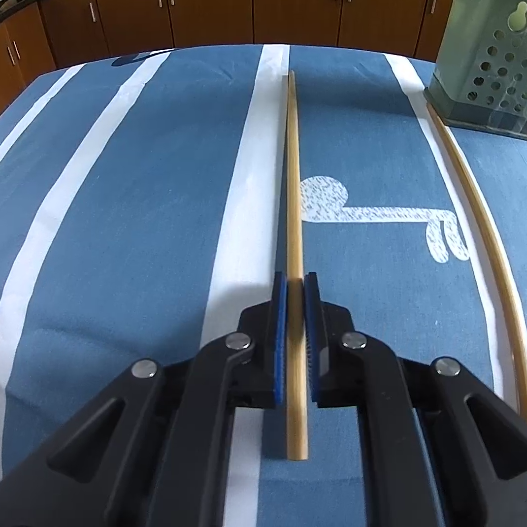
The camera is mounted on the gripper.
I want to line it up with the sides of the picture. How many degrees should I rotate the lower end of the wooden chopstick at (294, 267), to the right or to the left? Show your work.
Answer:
Ends: lower (298, 460); upper (291, 71)
Result: turn it to the left by 1°
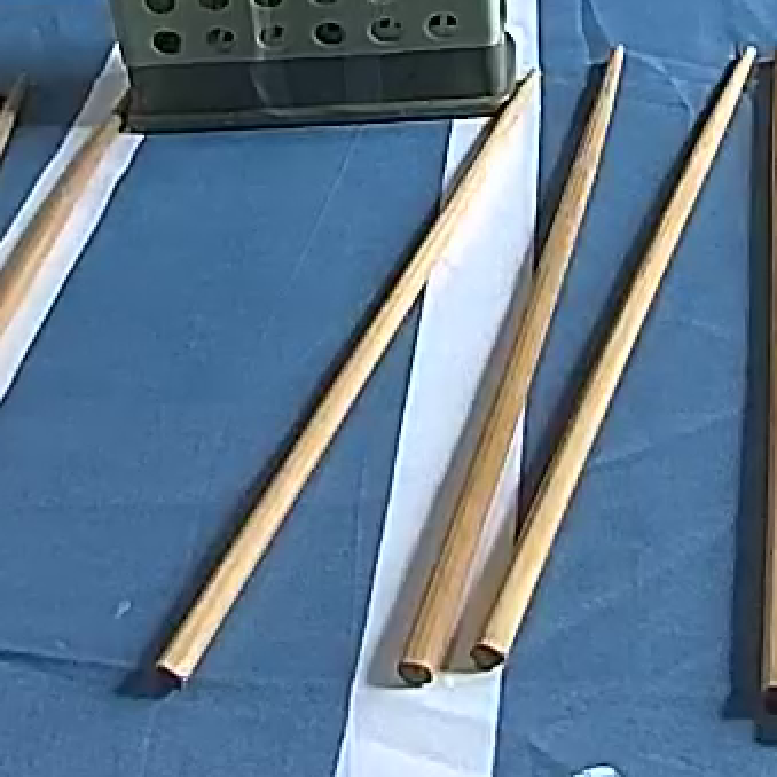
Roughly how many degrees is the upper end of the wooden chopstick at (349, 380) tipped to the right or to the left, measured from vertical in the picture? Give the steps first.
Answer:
Ends: upper (536, 74); lower (161, 680)
Result: to the right by 32°
